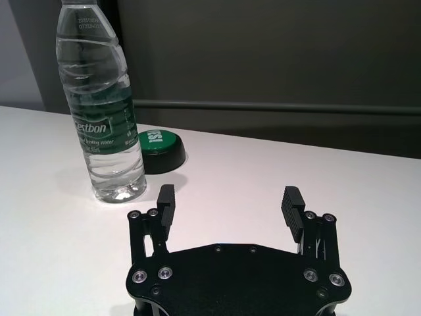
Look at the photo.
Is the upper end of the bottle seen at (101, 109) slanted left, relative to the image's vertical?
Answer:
yes
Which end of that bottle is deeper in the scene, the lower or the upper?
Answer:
the lower end
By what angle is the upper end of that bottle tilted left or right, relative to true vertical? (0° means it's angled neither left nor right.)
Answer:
0°
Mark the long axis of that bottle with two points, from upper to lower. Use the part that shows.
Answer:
(77, 0) and (122, 201)
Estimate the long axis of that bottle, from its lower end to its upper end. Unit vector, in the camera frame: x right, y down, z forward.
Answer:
x=-0.02, y=-0.88, z=-0.47
